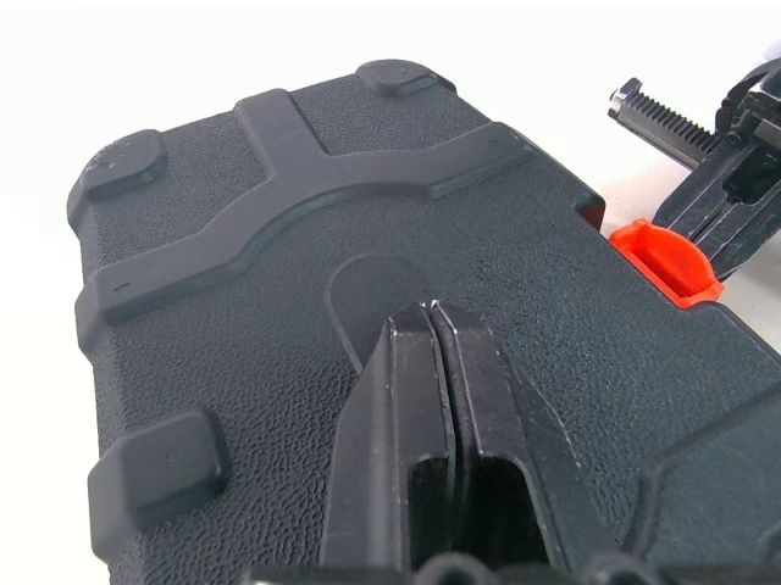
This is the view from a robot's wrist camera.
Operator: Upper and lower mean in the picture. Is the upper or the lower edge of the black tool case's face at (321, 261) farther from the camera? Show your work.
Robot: Normal (right, down, forward): [-0.03, -0.57, -0.82]
Result: upper
